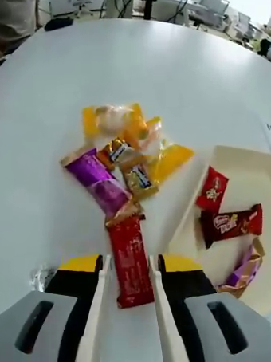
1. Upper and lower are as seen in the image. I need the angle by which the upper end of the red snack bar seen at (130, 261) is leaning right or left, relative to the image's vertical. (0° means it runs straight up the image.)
11° left
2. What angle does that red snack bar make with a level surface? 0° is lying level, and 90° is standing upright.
2°
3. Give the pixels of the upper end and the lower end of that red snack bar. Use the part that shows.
(122, 215) and (139, 305)
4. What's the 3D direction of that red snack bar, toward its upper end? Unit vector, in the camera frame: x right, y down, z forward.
x=-0.18, y=-0.94, z=0.30
